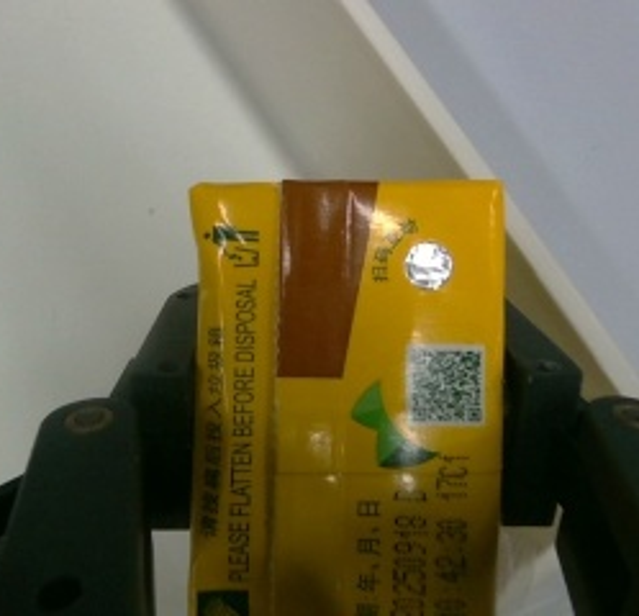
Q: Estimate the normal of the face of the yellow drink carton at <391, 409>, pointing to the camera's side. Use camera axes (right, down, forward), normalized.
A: (0.03, -0.07, -1.00)
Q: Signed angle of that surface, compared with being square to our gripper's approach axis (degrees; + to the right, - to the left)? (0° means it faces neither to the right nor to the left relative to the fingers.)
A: -1
